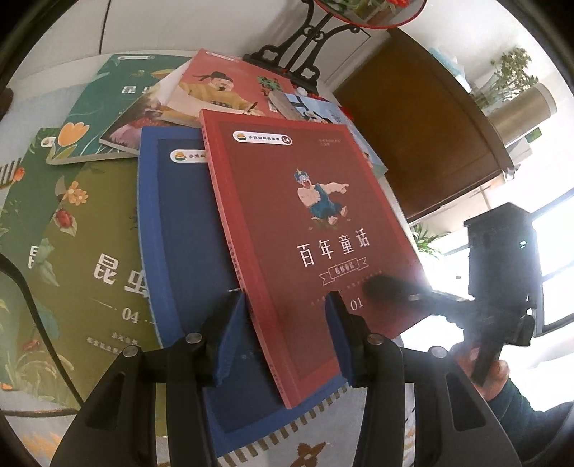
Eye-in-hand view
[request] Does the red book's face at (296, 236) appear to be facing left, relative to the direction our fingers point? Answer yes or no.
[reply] no
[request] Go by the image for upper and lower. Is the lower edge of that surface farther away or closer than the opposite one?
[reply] closer
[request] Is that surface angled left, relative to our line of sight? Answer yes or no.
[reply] no
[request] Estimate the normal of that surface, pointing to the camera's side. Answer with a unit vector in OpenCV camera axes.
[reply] x=0.42, y=-0.34, z=-0.84
